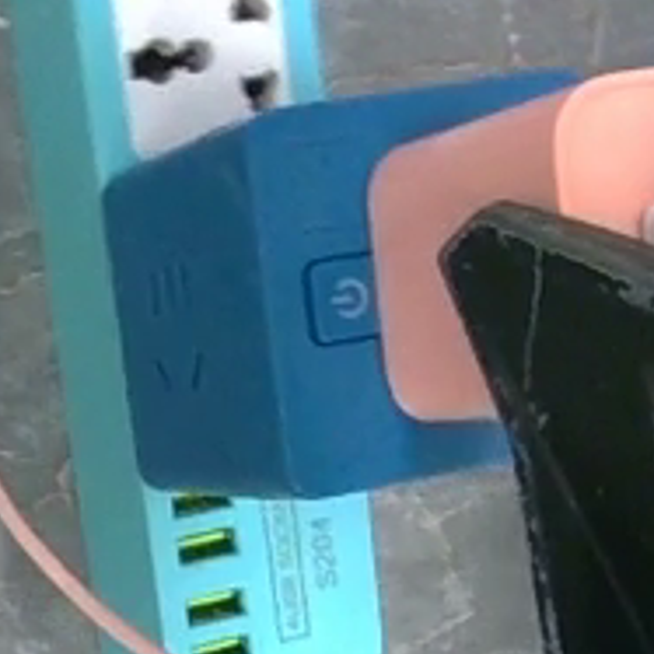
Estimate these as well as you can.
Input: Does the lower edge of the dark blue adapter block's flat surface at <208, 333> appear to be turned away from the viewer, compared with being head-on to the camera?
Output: yes
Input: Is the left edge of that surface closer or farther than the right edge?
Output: farther
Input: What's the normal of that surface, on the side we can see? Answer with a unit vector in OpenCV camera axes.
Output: [-0.83, 0.13, -0.54]
